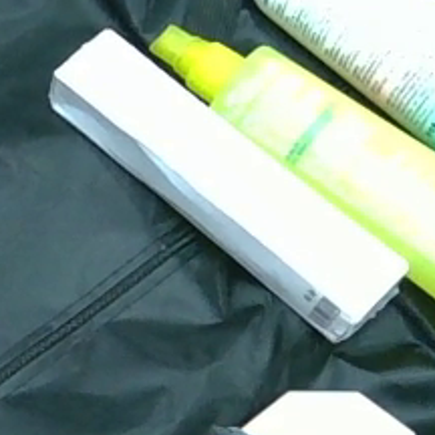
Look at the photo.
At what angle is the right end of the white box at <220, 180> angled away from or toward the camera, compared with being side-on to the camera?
13 deg toward the camera
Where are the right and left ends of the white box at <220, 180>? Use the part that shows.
<376, 312> and <69, 54>
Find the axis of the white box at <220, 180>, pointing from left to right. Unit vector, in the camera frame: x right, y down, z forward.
[0.74, 0.65, -0.19]
